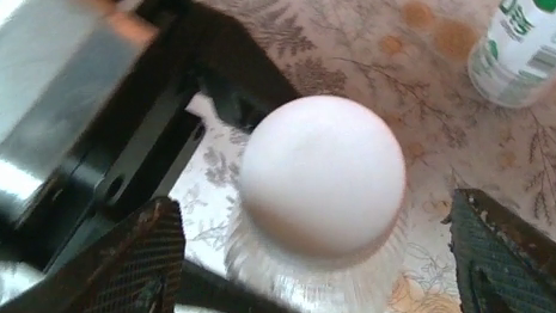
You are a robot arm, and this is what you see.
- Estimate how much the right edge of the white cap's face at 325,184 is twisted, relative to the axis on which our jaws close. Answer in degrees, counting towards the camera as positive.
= -9
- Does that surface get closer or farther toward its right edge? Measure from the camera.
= farther
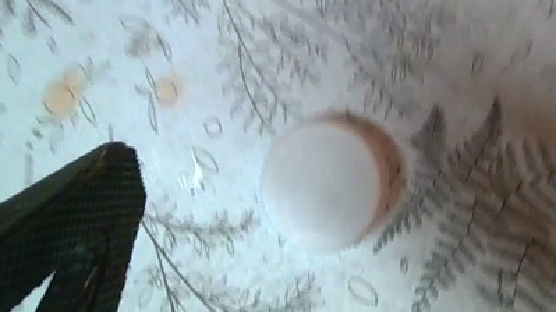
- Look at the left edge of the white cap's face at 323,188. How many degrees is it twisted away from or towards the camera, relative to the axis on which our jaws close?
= 8 degrees away
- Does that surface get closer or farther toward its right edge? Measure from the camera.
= closer
